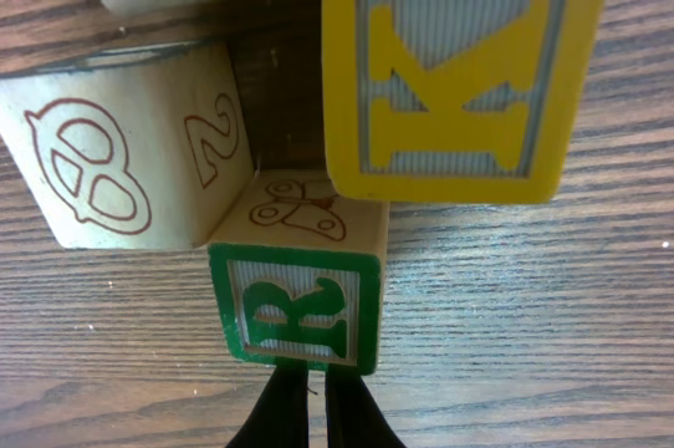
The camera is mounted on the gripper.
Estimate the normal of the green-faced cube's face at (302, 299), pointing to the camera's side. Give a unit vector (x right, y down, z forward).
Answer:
x=-0.14, y=0.48, z=-0.86
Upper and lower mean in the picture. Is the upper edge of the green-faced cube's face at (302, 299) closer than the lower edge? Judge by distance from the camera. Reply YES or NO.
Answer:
YES
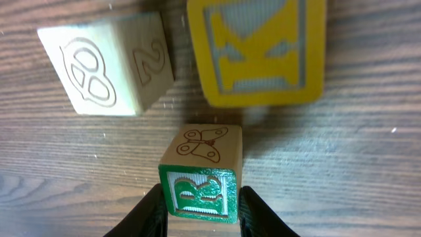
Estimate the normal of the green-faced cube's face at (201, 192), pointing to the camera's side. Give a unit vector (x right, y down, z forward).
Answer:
x=-0.21, y=0.39, z=-0.90
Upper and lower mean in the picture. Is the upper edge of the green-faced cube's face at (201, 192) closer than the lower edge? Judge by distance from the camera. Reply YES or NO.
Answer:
YES
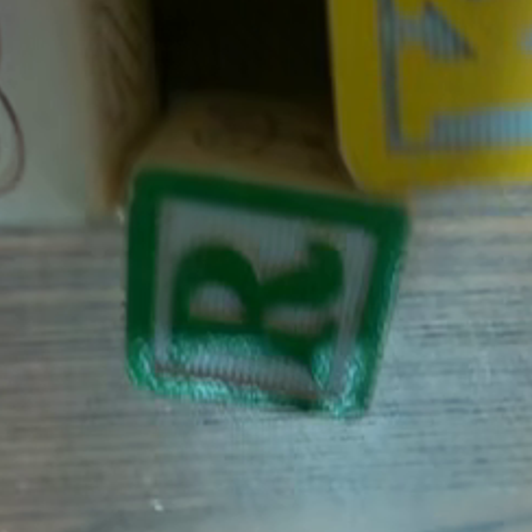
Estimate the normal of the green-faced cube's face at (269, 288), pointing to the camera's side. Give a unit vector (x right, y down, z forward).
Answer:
x=-0.10, y=0.39, z=-0.92
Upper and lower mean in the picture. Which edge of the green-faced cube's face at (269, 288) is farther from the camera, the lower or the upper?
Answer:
The lower edge
